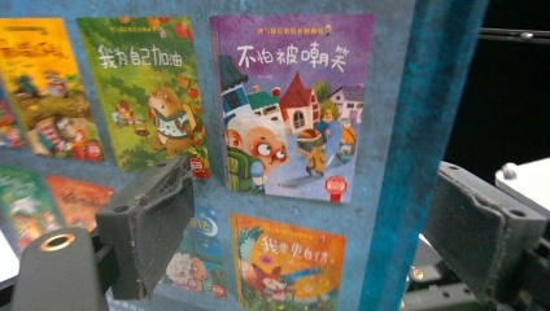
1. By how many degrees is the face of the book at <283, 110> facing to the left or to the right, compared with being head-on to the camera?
14 deg left.
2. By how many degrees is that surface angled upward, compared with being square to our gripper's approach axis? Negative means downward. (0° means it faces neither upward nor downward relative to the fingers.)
-6
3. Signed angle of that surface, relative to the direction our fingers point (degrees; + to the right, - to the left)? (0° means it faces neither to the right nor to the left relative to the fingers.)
-15
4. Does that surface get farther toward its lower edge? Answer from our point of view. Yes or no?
Yes.
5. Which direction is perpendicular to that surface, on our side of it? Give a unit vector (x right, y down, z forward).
(-0.26, 0.39, -0.89)
